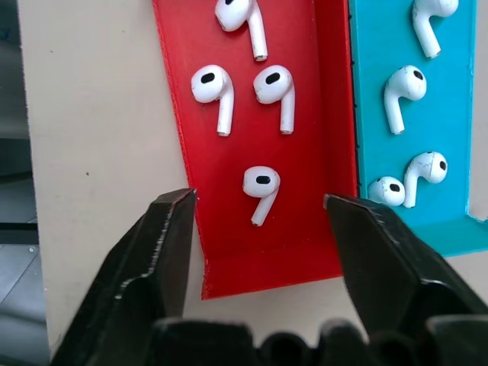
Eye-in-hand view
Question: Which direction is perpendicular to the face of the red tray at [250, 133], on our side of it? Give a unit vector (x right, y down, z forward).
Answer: (0.05, 0.23, -0.97)

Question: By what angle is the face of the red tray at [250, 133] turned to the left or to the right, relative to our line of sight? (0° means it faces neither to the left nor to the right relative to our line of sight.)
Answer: to the right by 4°

